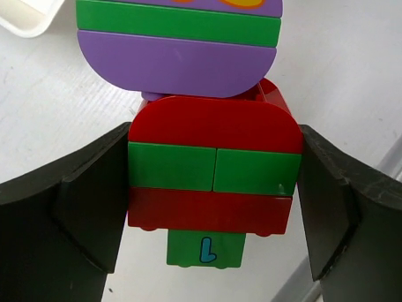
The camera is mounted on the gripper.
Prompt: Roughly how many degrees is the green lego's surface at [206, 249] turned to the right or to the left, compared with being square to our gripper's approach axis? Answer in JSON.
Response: {"direction": "right", "degrees": 3}

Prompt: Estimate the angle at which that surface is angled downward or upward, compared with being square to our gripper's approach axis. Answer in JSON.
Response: {"direction": "up", "degrees": 30}

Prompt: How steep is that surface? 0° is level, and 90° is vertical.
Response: 21°

